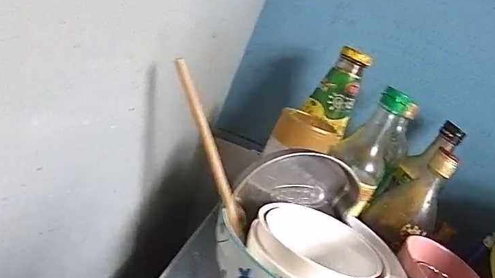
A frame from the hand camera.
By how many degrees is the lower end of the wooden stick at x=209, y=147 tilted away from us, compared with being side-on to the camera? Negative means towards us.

24

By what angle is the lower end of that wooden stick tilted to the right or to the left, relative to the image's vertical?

to the right by 19 degrees

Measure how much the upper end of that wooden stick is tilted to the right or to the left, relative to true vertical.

to the left by 33 degrees

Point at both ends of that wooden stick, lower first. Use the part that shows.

x=240, y=237 and x=177, y=59

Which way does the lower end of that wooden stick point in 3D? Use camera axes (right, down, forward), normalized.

[0.22, 0.89, 0.39]

